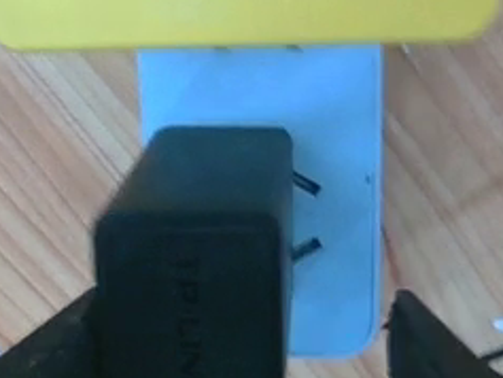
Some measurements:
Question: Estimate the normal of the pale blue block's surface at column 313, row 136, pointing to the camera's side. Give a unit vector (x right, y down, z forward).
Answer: (-0.09, 0.31, -0.95)

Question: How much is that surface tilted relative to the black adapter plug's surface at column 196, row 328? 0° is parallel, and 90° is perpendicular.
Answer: 1 degree

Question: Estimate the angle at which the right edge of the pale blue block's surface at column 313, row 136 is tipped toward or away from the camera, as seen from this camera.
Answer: Toward by 1 degree

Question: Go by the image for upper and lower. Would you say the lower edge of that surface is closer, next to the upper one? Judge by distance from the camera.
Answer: No

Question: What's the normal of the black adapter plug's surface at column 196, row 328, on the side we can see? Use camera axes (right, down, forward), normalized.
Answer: (-0.10, 0.30, -0.95)

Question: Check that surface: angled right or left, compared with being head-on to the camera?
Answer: Left

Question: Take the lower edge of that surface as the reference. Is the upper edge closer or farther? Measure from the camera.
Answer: Closer

